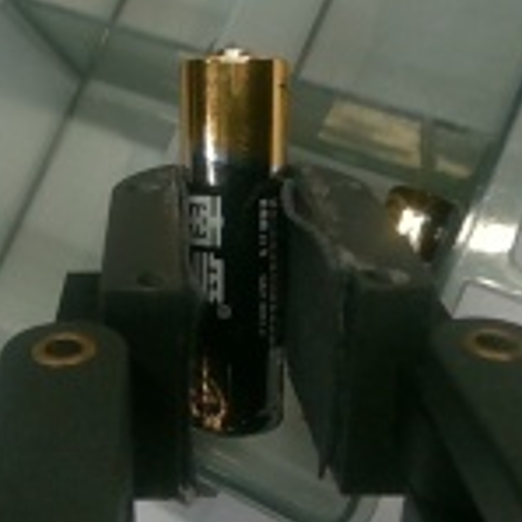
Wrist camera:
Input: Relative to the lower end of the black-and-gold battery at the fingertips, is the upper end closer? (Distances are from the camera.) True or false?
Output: true
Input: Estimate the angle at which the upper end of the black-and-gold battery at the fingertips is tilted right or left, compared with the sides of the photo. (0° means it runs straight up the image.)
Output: 2 degrees left
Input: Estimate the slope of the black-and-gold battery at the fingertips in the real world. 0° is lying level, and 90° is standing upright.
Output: 31 degrees
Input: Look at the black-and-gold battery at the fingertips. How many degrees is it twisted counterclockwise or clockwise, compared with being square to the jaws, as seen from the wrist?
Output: 4 degrees counterclockwise
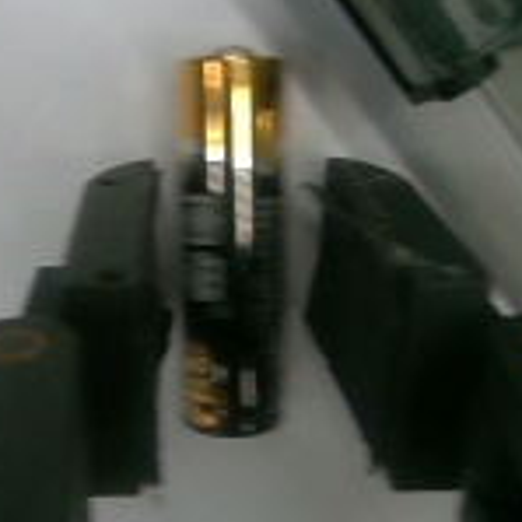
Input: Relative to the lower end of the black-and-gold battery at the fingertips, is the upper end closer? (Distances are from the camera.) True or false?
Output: true
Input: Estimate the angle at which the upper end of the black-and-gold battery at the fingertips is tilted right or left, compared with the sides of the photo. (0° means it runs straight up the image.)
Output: 2 degrees left
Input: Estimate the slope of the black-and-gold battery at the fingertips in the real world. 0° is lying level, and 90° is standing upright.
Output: 1 degree
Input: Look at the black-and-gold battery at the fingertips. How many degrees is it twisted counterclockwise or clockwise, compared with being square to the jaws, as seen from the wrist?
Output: 3 degrees counterclockwise
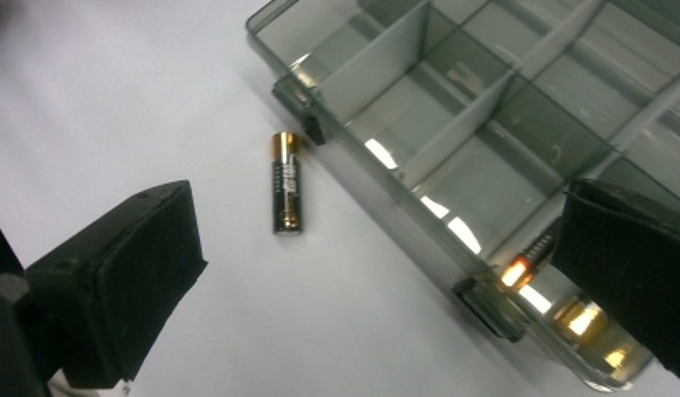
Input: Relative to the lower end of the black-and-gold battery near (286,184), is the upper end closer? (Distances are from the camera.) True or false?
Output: false
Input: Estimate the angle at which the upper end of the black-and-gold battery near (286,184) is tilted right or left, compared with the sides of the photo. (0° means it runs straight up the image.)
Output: 2 degrees left
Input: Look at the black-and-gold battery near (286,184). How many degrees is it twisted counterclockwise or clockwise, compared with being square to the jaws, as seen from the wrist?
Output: 5 degrees counterclockwise
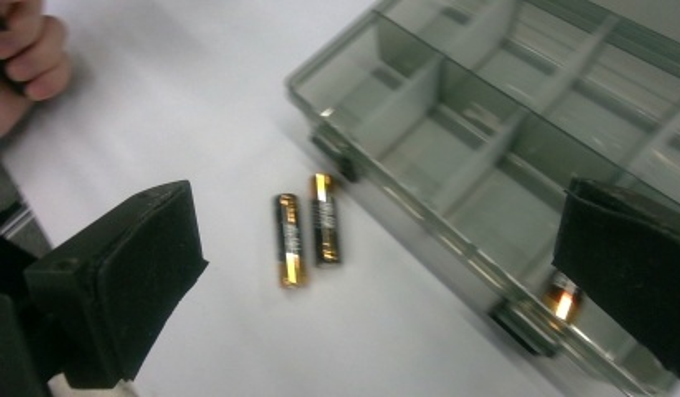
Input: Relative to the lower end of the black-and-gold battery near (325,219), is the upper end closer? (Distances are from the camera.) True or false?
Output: false
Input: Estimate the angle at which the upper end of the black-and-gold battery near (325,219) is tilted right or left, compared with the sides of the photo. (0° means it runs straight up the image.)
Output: 4 degrees left
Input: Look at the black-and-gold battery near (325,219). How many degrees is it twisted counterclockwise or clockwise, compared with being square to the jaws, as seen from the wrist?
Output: 7 degrees counterclockwise
